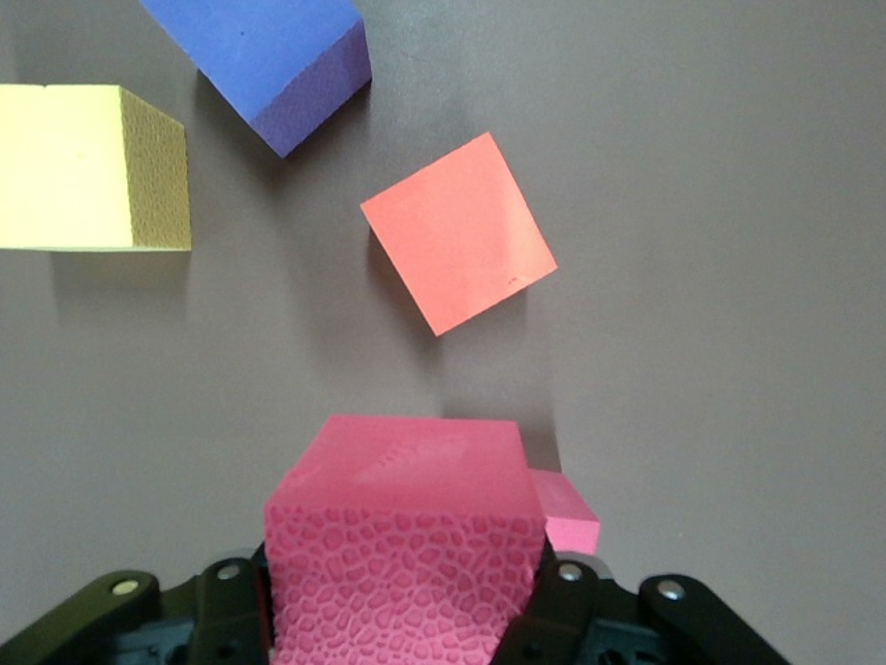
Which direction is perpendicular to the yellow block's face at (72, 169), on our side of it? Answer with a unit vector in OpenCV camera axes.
x=0.08, y=0.12, z=-0.99
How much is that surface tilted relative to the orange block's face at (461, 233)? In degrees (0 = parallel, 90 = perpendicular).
1°
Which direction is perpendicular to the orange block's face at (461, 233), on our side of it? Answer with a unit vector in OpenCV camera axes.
x=0.07, y=0.13, z=-0.99
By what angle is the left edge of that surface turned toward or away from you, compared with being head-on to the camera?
6° toward
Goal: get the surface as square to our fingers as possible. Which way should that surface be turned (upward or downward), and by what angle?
turn it 3° up
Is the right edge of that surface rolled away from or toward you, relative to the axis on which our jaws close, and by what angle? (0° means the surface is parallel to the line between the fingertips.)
4° away
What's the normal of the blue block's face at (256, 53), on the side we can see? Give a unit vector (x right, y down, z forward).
x=0.06, y=0.10, z=-0.99
